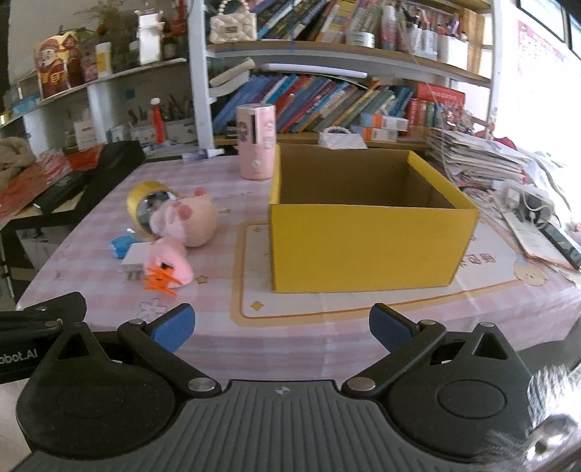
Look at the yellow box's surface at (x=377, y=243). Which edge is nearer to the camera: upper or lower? The upper edge
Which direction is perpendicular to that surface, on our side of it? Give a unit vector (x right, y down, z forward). (0.03, 0.57, -0.82)
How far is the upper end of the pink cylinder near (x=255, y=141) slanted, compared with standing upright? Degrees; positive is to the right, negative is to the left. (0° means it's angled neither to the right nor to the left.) 4
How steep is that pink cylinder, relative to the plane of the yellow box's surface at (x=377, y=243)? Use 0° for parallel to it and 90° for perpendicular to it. 1 degree
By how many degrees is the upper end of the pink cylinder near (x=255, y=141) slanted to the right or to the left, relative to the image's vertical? To the right by 2 degrees
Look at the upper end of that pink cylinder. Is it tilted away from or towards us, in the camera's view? Towards us
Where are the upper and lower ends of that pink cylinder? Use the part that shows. (x=257, y=103) and (x=254, y=180)
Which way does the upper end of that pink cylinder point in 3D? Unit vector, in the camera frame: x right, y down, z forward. (0.08, -0.83, -0.55)
